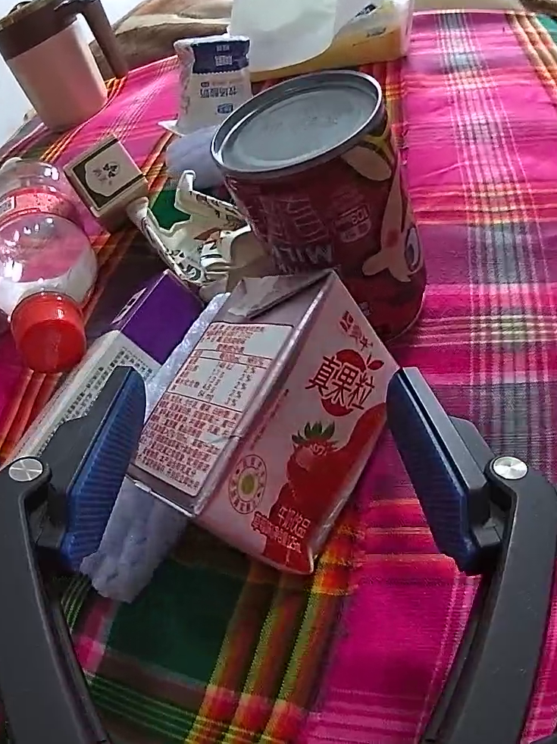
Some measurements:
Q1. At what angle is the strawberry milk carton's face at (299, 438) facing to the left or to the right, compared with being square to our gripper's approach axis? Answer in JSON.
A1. {"direction": "right", "degrees": 39}

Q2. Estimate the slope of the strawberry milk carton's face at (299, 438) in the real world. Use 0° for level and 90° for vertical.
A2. 66 deg.

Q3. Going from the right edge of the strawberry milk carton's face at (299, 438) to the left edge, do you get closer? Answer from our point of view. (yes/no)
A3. Yes.

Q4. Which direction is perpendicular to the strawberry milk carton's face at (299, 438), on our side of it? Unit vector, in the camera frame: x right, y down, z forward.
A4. [0.63, 0.11, -0.77]

